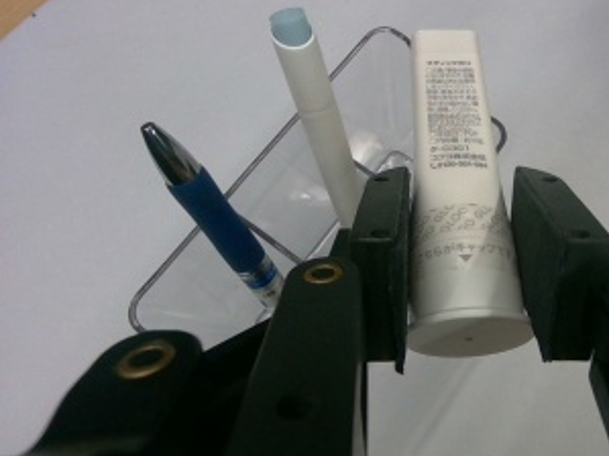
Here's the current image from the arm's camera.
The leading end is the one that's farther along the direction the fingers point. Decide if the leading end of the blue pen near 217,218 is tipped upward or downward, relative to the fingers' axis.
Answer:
Down.
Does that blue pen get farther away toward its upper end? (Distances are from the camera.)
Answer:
No.
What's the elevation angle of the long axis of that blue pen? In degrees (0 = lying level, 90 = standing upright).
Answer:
60 deg.
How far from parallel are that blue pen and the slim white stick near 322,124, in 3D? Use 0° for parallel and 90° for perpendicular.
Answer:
4 deg.
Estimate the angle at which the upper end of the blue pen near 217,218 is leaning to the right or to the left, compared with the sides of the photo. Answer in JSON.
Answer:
{"direction": "left", "degrees": 37}
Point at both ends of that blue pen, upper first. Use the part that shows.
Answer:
146,123 and 280,302
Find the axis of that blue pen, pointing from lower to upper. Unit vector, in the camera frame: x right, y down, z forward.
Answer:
(-0.36, -0.66, -0.66)
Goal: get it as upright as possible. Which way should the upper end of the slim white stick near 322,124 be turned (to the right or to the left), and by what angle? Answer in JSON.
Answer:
{"turn": "left", "degrees": 7}
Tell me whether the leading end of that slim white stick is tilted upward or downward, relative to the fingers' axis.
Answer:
Down.
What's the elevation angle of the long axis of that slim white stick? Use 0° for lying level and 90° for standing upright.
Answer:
61 deg.
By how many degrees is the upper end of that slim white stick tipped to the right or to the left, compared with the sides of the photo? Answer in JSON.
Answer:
{"direction": "left", "degrees": 18}
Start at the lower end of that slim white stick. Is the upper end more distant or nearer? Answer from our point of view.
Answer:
Nearer.
